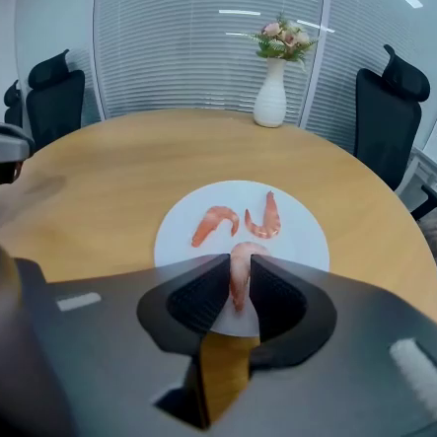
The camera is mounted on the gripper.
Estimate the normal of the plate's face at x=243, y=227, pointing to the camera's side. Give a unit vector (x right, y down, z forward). x=-0.04, y=-0.60, z=-0.80
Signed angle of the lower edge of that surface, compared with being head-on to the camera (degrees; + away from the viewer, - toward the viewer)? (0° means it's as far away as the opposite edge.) -34
